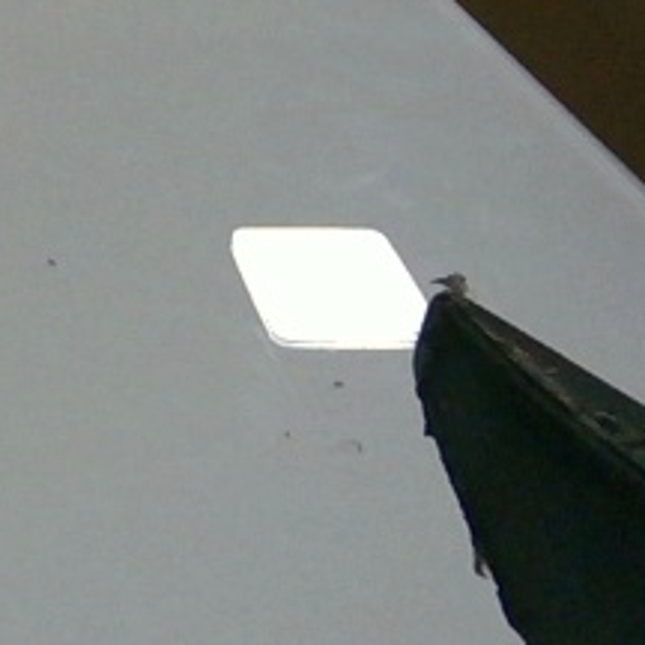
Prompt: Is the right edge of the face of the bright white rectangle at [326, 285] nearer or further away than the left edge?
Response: further away

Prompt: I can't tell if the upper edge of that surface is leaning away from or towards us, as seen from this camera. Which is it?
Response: away from us

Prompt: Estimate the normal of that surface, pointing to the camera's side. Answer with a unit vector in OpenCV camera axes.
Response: x=0.24, y=-0.76, z=-0.60

